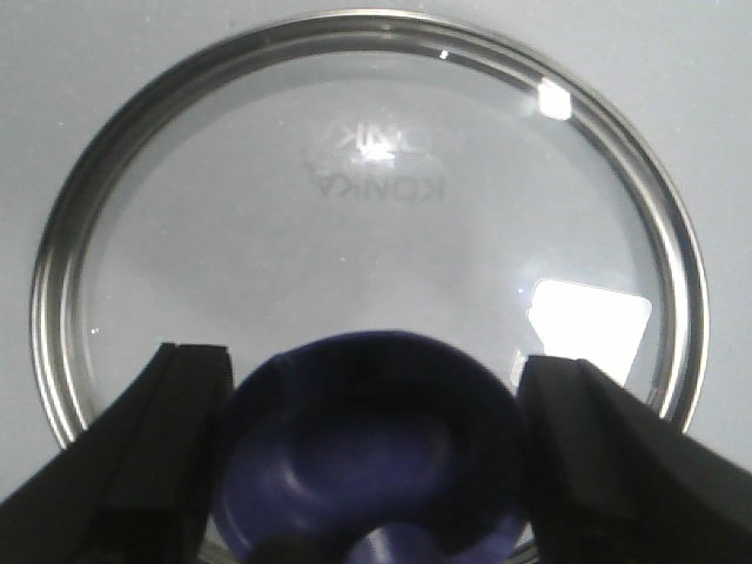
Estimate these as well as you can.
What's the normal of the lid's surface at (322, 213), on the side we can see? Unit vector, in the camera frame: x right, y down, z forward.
(-0.02, 0.29, -0.96)
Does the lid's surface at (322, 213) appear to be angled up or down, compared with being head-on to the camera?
down
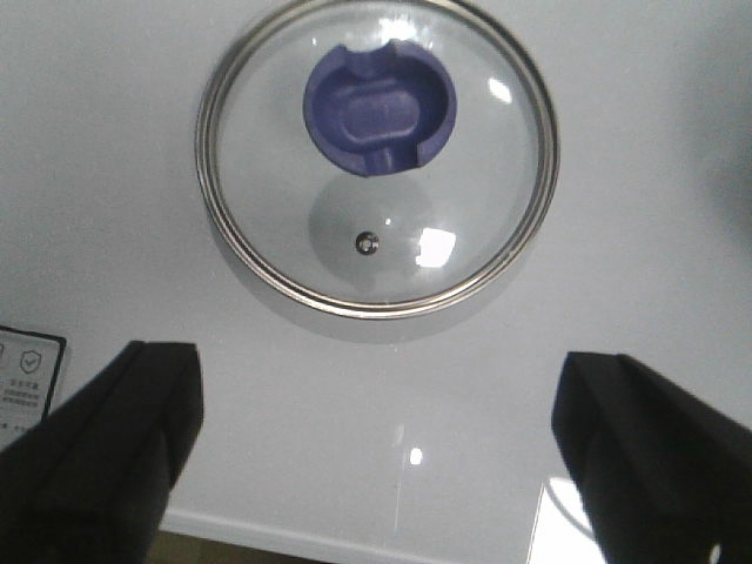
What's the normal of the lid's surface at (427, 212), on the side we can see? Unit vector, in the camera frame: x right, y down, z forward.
(-0.02, -0.07, -1.00)
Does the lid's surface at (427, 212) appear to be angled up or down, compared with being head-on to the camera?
up
